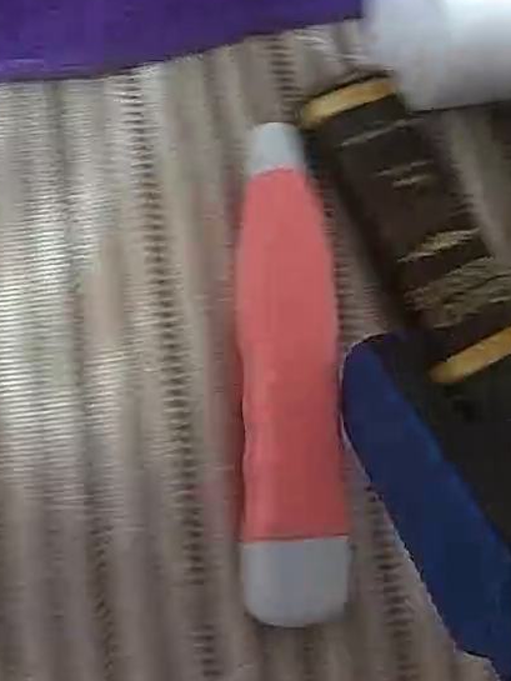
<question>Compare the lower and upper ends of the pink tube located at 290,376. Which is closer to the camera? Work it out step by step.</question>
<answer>Ends: lower 287,628; upper 275,123
Axis, upper to lower (right, down, forward): [0.03, 0.97, -0.25]
Result: lower</answer>
